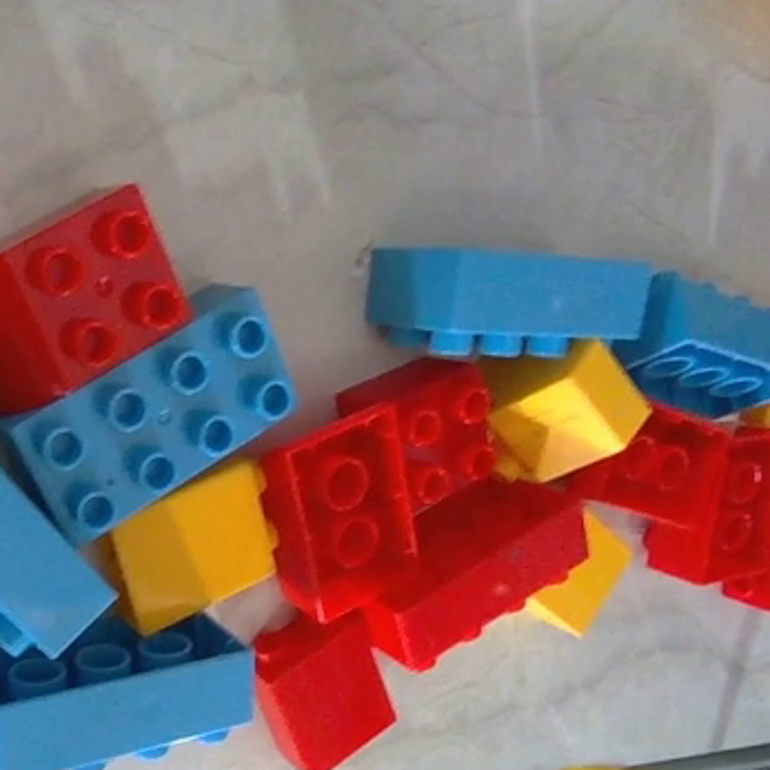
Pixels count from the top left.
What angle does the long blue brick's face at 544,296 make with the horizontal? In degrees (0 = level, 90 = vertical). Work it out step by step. Normal (right, down, forward): [0.63, 0.12, -0.76]
Up: [0.63, 0.15, -0.76]
Result: 2°.
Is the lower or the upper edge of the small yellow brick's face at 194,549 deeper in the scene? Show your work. Normal (right, down, forward): [0.62, 0.15, -0.77]
Result: The lower edge.
